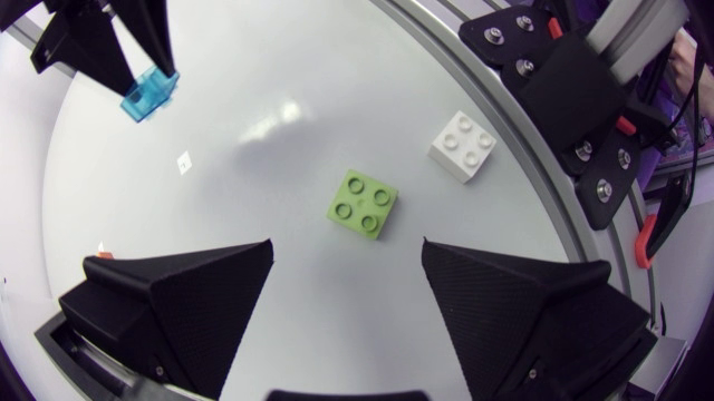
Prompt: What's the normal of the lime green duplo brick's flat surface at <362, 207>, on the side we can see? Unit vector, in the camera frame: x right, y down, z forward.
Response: x=-0.14, y=-0.10, z=-0.98

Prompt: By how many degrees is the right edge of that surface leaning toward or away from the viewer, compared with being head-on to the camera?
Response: toward the viewer by 7 deg

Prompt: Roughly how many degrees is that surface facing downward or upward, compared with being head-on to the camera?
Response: upward by 4 deg

